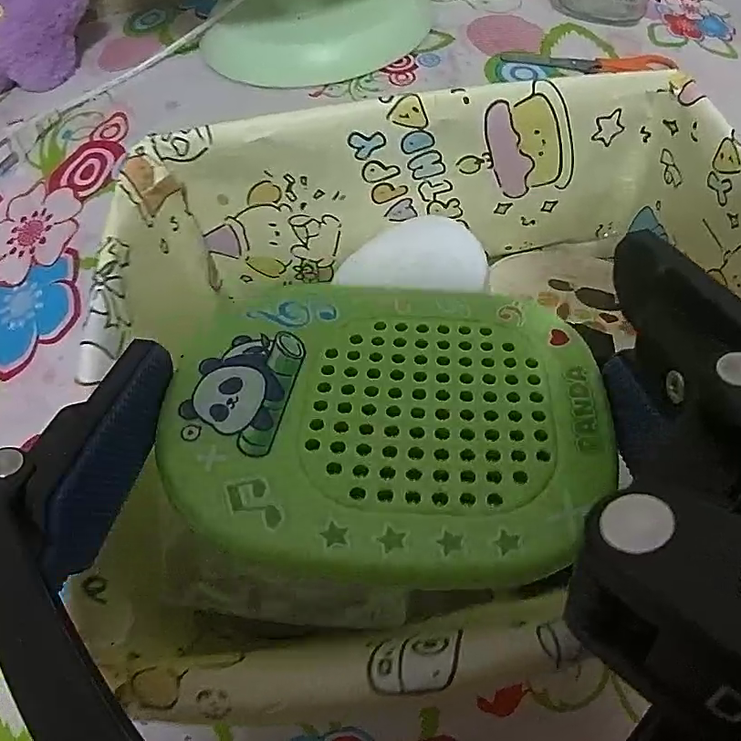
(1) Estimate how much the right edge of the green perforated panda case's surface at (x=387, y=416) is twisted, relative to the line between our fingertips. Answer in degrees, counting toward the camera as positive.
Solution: 0
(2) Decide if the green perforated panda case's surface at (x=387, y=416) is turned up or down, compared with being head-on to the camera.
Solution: Up.
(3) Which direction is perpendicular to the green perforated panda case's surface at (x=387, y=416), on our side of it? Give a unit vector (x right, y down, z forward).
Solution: [-0.01, -0.44, -0.90]
